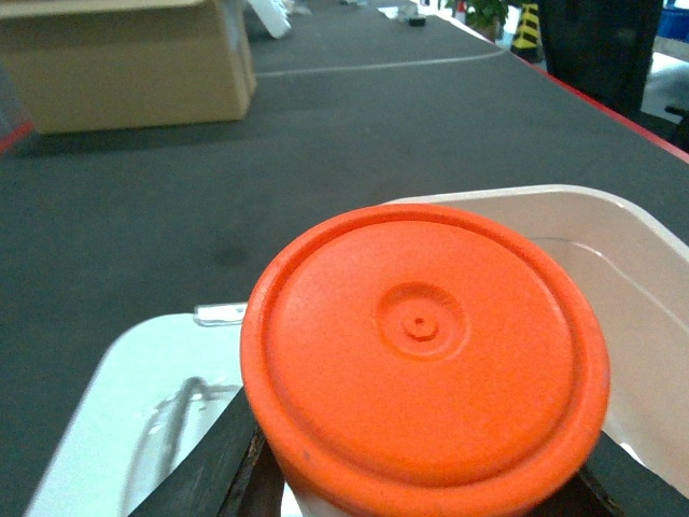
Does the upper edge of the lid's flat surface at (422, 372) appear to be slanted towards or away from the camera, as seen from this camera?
away from the camera
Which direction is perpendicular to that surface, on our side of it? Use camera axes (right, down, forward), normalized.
x=-0.03, y=-0.42, z=-0.90
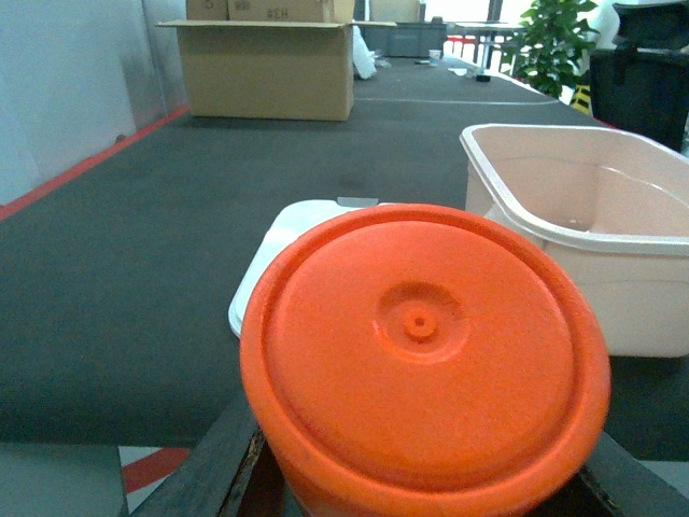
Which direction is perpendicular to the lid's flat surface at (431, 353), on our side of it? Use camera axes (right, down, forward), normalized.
x=-0.01, y=-0.30, z=-0.95
